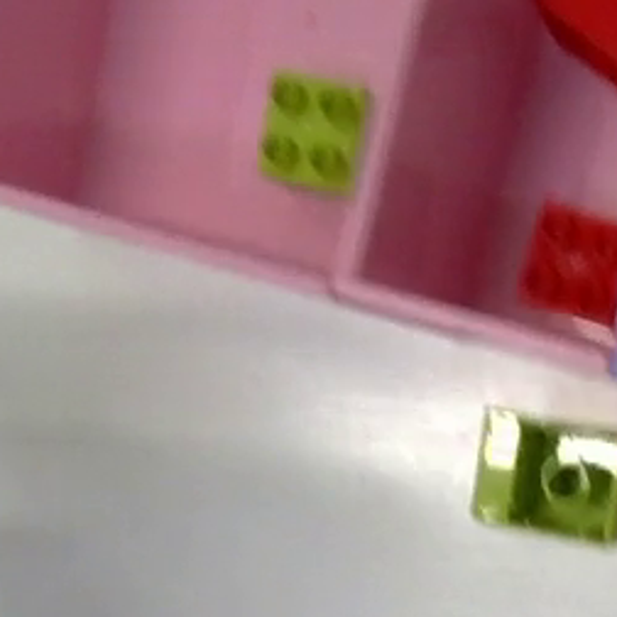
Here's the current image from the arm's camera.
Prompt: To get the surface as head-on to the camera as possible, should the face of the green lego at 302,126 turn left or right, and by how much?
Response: turn it right by 36°

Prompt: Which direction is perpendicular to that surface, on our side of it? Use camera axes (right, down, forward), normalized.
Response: x=-0.58, y=-0.04, z=-0.81

